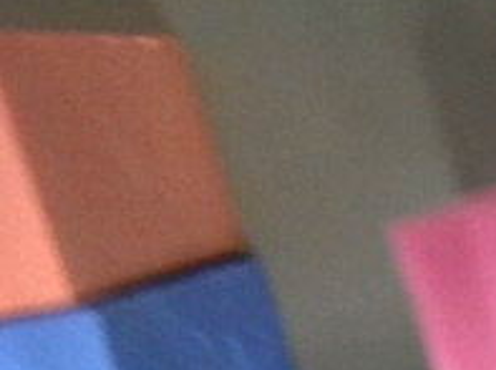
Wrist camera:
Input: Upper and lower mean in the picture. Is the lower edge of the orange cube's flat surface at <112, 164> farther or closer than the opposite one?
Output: Closer.
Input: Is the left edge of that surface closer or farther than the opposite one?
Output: Closer.
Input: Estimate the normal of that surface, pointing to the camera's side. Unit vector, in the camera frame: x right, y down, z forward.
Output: [0.81, -0.21, -0.55]
